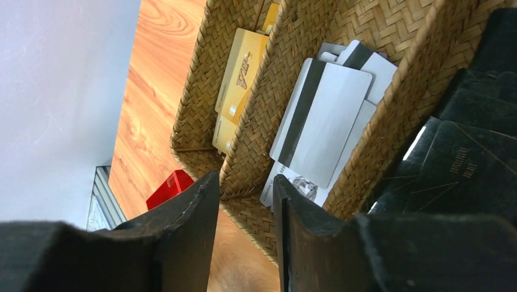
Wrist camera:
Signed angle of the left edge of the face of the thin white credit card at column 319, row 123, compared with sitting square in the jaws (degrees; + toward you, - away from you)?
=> -42
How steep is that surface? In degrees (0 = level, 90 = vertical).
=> 1°
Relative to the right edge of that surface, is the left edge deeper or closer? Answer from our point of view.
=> deeper
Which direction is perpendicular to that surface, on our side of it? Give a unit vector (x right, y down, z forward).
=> x=-0.67, y=0.01, z=-0.74
